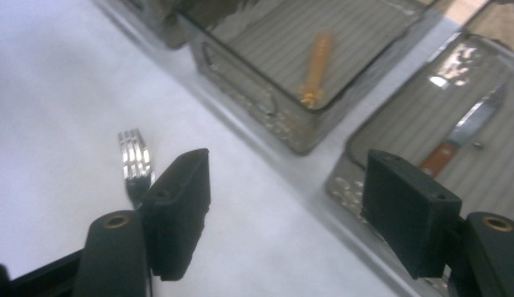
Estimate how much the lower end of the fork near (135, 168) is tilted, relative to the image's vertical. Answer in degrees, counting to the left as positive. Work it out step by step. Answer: Ends: lower (140, 208); upper (131, 129)
Result: -7
